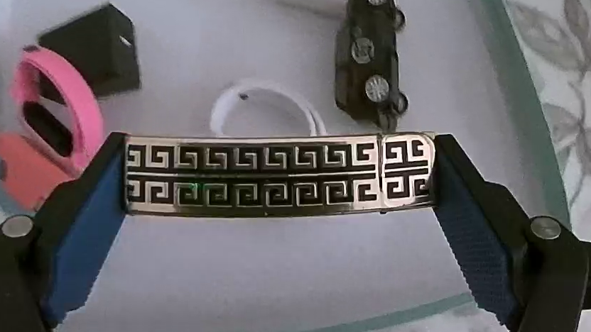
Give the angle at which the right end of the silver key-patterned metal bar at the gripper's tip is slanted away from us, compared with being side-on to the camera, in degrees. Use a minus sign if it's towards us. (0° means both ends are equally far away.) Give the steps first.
Ends: right (437, 169); left (121, 178)
Axis, left to right (right, down, forward): [1.00, -0.04, 0.08]
Result: 3
